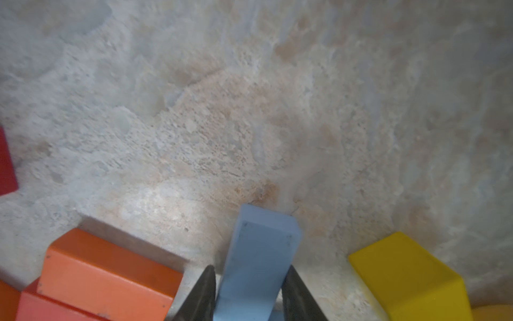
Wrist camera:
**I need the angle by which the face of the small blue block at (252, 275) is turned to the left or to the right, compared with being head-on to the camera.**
right by 1 degree

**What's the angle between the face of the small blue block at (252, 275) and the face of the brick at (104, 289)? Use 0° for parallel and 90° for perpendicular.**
2 degrees

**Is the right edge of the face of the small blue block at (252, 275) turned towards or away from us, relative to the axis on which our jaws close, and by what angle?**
0 degrees

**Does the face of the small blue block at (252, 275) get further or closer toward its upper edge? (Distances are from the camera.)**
closer

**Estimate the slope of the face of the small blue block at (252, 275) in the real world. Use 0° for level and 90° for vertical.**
2 degrees

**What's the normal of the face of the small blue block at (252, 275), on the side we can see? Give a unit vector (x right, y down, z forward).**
x=0.03, y=0.20, z=-0.98

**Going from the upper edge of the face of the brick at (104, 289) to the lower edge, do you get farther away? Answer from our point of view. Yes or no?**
yes

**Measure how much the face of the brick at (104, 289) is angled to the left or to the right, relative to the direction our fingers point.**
right by 1 degree

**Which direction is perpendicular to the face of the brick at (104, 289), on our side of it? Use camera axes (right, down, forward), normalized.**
x=0.04, y=0.24, z=-0.97

